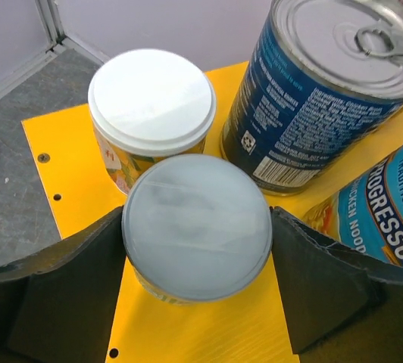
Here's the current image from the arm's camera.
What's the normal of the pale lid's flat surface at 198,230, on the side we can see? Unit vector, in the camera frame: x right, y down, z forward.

[0.12, -0.40, -0.91]

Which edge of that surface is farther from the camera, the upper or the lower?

Upper.

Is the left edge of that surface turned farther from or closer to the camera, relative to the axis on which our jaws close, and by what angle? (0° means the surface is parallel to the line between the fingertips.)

Closer by 6 degrees.

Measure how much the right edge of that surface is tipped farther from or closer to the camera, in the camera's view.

Farther by 6 degrees.

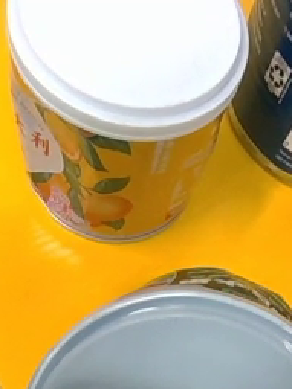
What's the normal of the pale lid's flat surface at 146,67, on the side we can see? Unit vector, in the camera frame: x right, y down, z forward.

[0.15, -0.44, -0.89]

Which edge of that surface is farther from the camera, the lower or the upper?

Upper.

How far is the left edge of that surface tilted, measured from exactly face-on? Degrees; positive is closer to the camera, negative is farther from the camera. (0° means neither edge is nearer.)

11

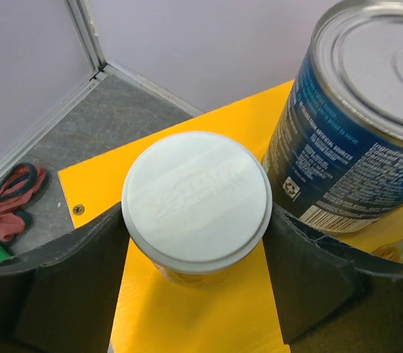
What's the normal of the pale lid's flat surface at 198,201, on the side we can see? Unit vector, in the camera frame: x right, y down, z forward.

[0.03, -0.44, -0.90]

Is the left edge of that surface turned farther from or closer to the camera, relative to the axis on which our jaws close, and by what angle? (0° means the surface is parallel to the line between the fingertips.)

Closer by 1 degree.

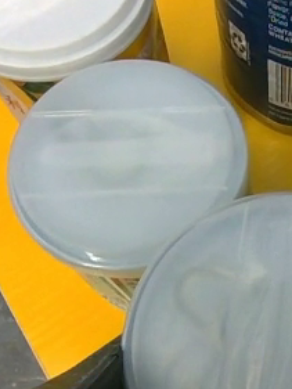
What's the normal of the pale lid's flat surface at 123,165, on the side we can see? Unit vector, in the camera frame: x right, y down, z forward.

[-0.23, -0.42, -0.88]

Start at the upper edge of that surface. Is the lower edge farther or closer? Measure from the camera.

Closer.

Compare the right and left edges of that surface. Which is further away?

Left.

